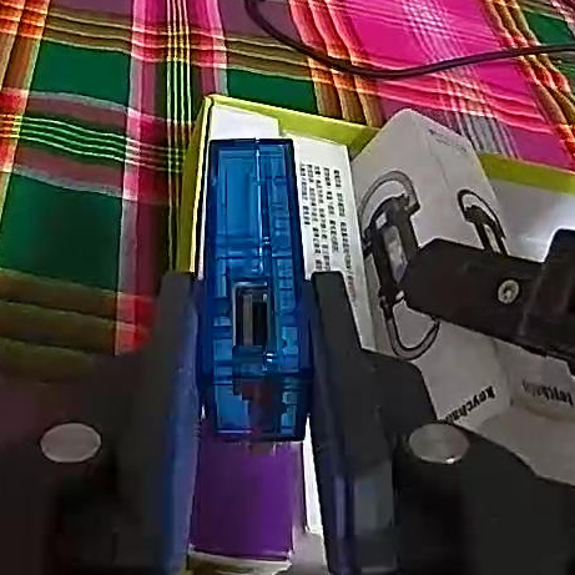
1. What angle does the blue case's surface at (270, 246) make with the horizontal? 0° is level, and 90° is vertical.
19 deg.
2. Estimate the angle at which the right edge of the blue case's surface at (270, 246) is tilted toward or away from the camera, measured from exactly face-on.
2 deg toward the camera.
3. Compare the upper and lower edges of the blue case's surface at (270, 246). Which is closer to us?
The lower edge.
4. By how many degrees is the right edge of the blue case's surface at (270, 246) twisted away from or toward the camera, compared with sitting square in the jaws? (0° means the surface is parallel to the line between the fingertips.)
3 deg toward the camera.
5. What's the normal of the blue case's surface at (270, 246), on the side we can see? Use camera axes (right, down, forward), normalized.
(-0.01, -0.59, -0.81)
